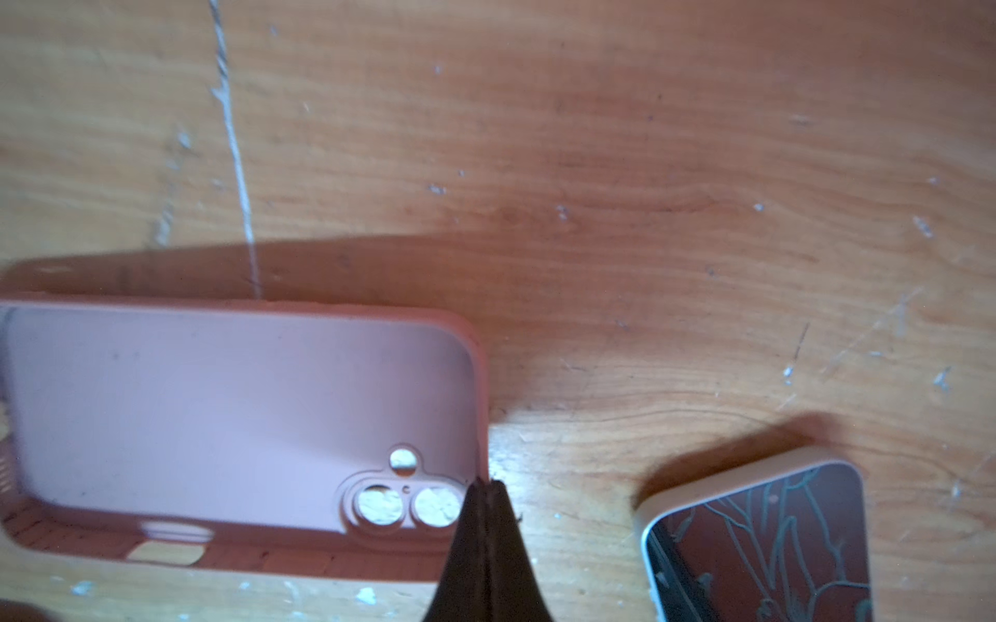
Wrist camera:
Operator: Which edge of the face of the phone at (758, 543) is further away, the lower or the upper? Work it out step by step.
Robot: Normal (right, down, forward): (0.04, 0.23, -0.97)
Result: the lower edge
